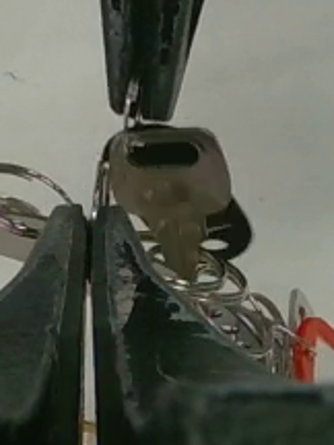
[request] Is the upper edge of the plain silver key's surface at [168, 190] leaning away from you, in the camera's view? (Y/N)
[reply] N
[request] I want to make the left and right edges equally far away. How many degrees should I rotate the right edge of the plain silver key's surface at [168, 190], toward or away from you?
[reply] Turn it 12° toward me
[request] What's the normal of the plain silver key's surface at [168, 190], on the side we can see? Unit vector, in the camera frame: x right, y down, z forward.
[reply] [0.19, 0.38, -0.91]
